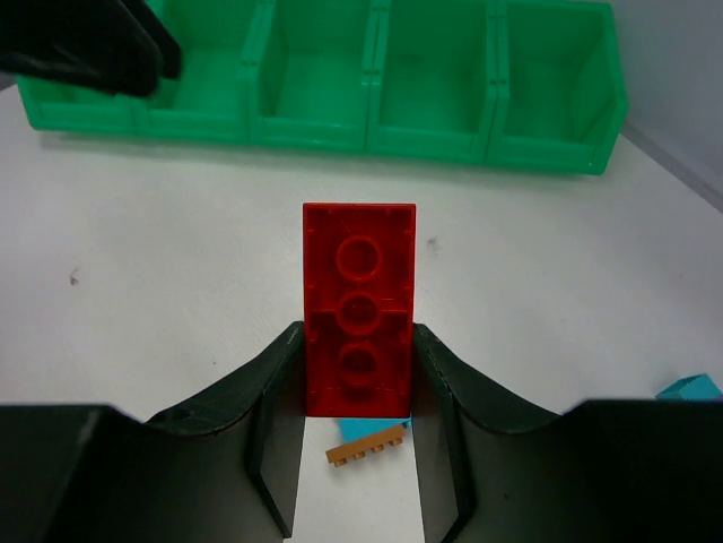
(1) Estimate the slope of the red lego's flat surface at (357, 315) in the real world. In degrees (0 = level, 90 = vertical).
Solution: 29 deg
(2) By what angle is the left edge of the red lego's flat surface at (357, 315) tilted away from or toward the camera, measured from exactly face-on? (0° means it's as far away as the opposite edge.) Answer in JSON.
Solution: {"direction": "away", "degrees": 1}
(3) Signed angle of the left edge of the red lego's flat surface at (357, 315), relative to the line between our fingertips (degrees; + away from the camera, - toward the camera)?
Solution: 0
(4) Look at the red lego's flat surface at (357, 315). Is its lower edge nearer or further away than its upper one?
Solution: Further away
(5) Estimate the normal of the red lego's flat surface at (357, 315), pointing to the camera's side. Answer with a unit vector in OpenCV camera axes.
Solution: x=-0.01, y=0.12, z=-0.99
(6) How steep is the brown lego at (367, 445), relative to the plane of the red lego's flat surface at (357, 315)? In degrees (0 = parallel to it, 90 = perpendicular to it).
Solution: 11 deg
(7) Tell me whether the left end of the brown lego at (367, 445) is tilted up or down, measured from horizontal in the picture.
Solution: Down
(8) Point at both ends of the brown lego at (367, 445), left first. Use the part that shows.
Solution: (328, 459) and (405, 431)
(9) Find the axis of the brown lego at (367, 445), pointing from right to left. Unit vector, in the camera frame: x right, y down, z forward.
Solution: x=-0.95, y=0.29, z=-0.15
